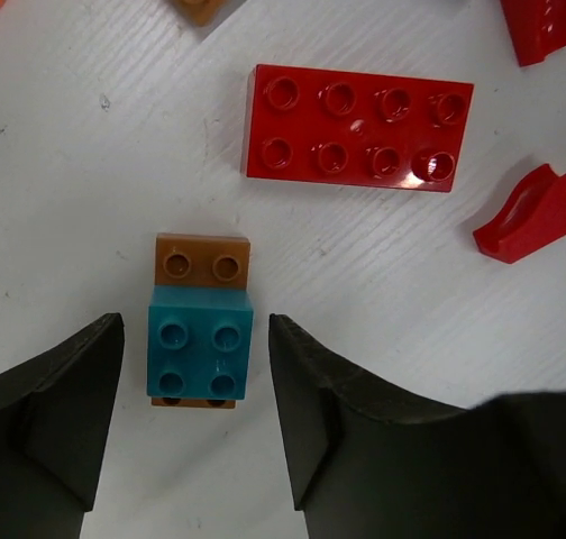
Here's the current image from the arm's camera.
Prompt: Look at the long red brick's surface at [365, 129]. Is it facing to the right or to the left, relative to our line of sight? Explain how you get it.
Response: Normal (right, down, forward): [0.18, 0.28, -0.94]
Result: to the right

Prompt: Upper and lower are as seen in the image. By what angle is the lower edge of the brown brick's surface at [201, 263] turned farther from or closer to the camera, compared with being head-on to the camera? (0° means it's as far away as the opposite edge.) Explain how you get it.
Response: Normal (right, down, forward): [0.18, 0.21, -0.96]
Result: farther from the camera by 11°

